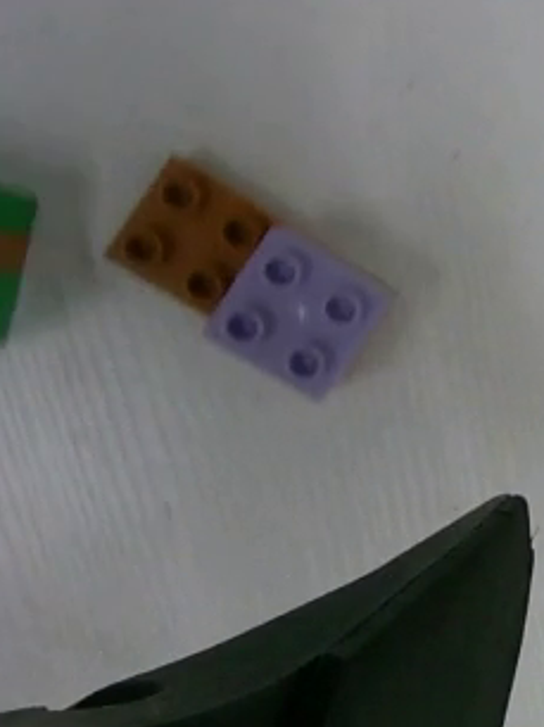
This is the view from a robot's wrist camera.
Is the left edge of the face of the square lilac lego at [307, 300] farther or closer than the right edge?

farther

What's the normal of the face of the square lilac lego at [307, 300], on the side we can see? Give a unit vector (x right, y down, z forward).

[-0.20, 0.07, -0.98]

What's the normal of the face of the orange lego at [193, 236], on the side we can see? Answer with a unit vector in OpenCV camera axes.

[-0.24, 0.05, -0.97]

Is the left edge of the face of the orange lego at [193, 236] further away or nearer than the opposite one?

further away

